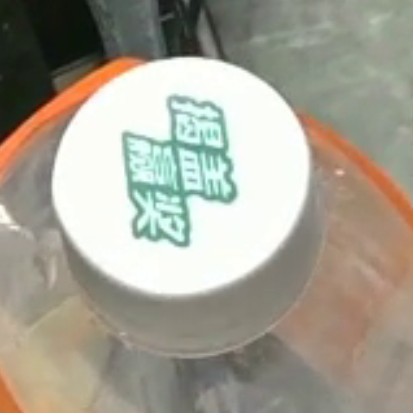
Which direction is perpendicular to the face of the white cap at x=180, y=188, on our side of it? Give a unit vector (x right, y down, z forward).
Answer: [-0.14, -0.27, -0.95]
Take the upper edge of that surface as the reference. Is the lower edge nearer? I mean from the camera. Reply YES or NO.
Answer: YES
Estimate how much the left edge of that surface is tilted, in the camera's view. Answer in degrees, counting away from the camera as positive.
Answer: 10
